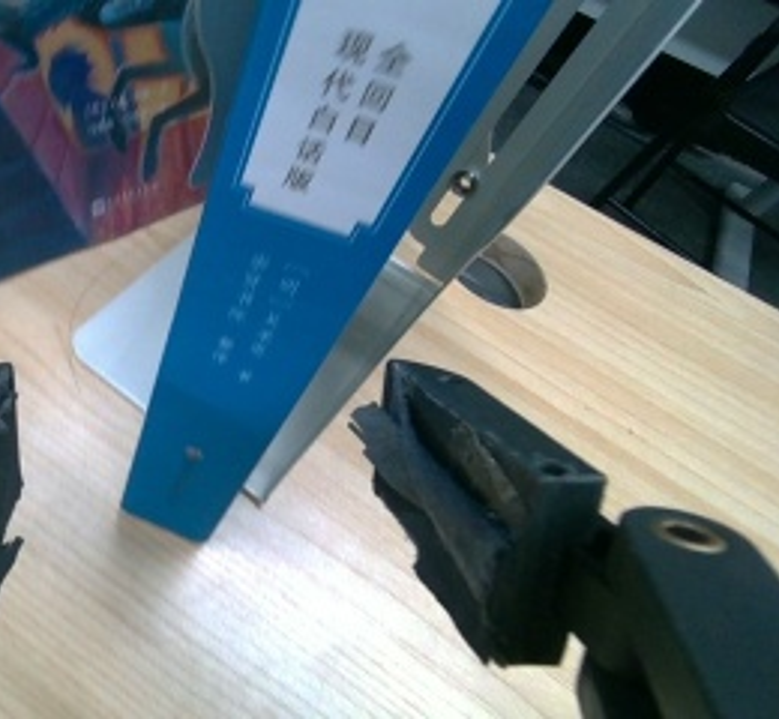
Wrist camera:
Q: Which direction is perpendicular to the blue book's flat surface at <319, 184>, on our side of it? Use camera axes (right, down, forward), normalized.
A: x=0.01, y=0.73, z=-0.69
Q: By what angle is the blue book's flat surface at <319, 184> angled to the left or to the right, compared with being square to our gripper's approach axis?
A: left by 16 degrees
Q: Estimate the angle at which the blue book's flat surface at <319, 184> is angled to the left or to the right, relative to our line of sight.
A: left by 3 degrees
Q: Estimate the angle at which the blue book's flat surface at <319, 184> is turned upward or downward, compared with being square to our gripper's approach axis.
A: down by 31 degrees
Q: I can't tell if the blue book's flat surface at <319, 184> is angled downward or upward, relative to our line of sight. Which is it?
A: down
